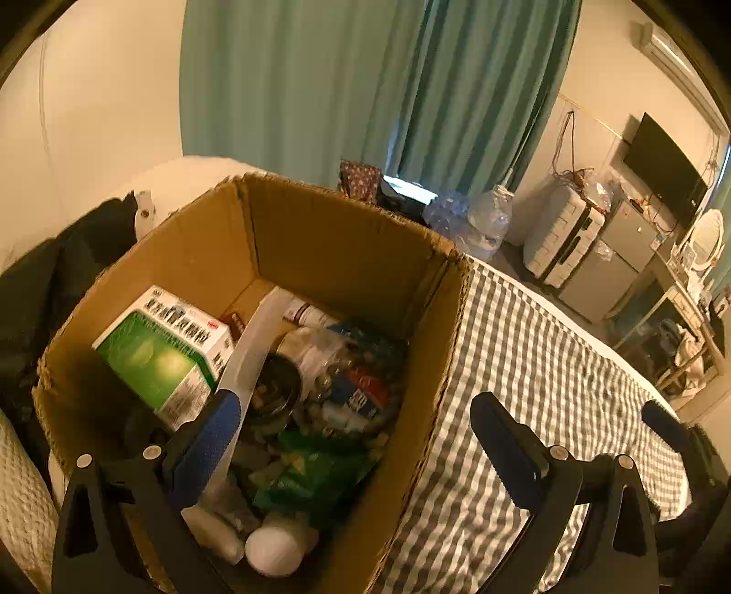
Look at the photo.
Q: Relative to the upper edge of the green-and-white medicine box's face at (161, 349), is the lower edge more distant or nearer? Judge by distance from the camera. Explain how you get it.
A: Normal (right, down, forward): (0.20, -0.65, -0.73)
Result: Nearer.
